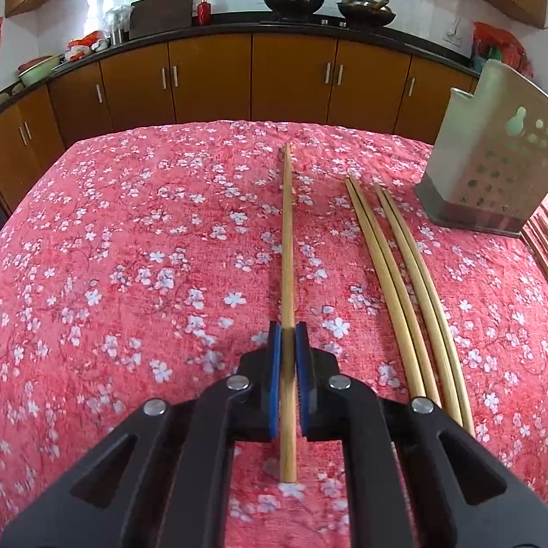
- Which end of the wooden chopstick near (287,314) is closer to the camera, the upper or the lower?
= the lower end
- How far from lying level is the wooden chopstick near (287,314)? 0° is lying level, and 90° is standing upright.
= 1 degree
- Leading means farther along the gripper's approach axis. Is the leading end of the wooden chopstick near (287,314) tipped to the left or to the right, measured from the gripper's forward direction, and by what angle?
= 0 degrees
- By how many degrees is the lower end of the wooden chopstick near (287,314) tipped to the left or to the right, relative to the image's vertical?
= 0 degrees
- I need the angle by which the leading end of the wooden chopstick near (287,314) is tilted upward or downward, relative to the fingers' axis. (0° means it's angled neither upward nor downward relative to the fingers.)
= 36 degrees upward
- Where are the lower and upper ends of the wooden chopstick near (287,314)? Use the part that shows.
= (288,482) and (287,143)
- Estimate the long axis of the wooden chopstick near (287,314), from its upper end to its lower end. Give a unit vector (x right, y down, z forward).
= [-0.03, 0.80, -0.60]
